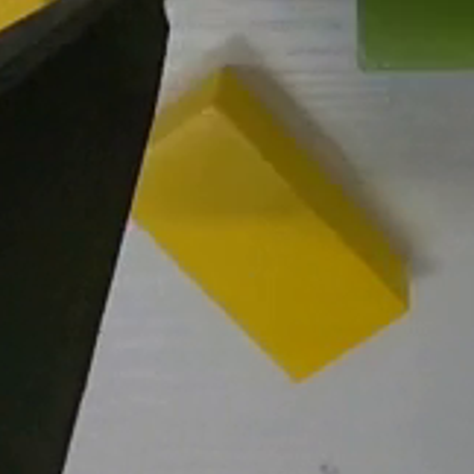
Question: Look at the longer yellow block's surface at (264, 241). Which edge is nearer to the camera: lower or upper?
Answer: the upper edge

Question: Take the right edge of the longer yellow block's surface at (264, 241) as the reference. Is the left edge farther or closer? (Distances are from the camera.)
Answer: farther

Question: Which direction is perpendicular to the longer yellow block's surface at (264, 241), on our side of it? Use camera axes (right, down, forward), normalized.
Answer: [-0.16, 0.56, -0.81]

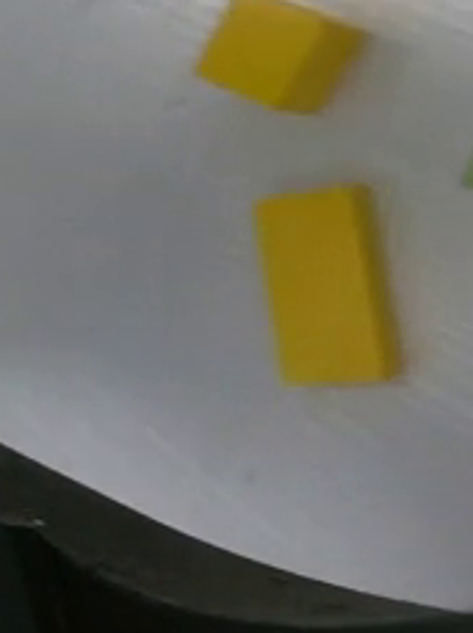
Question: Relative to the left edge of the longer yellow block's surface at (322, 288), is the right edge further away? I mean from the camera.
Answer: no

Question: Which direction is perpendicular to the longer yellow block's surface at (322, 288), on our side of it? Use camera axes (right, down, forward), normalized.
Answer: [-0.43, 0.04, -0.90]

